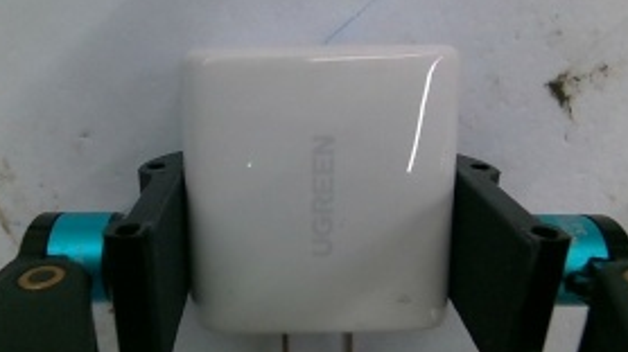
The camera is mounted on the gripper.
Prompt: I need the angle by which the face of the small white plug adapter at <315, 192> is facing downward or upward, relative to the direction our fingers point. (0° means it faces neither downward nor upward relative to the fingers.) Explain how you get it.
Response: Normal (right, down, forward): x=0.07, y=0.16, z=-0.98
Fingers: x=-0.09, y=-0.28, z=0.96
Result: Up by 7°

